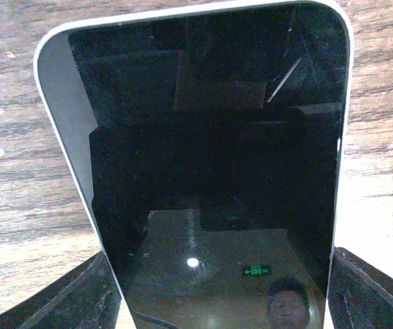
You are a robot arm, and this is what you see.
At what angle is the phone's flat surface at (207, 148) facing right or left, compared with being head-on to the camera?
left by 3 deg
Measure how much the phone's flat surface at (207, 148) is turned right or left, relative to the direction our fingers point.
0 deg
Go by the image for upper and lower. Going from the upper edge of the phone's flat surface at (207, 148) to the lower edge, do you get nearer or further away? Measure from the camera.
further away
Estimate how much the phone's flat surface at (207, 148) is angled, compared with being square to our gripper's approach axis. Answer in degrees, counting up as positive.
1
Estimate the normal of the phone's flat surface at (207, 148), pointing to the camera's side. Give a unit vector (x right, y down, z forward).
(-0.08, 0.39, -0.92)
